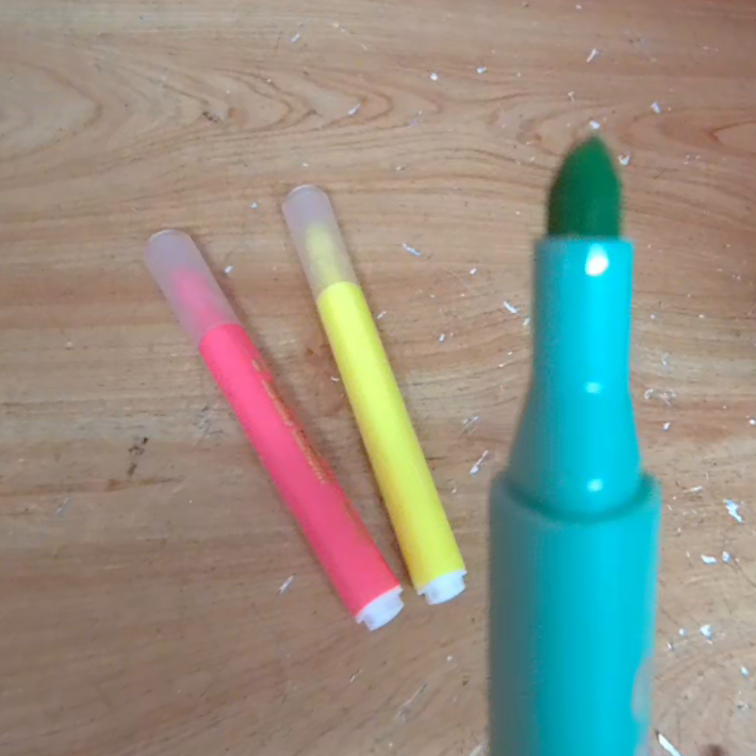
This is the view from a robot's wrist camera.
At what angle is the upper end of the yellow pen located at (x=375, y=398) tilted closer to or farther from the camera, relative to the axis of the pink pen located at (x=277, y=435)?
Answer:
0°.
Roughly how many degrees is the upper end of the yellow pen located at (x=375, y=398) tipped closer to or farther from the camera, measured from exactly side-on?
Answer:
21° farther.
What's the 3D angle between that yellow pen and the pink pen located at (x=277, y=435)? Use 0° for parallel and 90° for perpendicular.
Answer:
12°.
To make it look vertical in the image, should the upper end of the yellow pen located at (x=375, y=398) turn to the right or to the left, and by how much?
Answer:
Turn it 20° right.
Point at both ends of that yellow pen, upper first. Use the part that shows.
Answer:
(x=297, y=187) and (x=449, y=599)
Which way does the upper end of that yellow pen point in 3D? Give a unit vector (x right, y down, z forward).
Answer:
(-0.34, -0.87, 0.36)
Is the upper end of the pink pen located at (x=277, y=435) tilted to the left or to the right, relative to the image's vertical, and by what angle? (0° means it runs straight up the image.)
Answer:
31° left.
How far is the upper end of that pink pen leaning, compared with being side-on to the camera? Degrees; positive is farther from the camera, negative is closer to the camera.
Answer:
23
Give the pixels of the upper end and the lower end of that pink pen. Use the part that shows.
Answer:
(x=157, y=233) and (x=388, y=621)
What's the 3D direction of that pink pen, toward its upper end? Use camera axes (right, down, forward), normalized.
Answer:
(-0.52, -0.78, 0.36)
